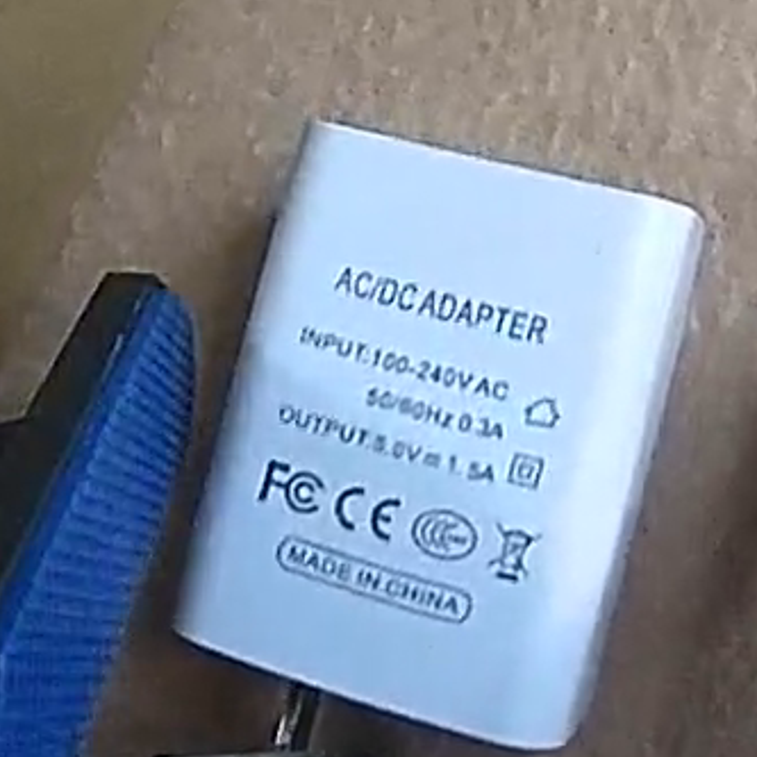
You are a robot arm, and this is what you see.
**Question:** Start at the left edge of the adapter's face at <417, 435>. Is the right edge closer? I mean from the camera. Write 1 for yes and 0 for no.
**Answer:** 1

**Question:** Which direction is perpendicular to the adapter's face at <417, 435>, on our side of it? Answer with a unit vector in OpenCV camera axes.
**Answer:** [-0.25, 0.00, -0.97]

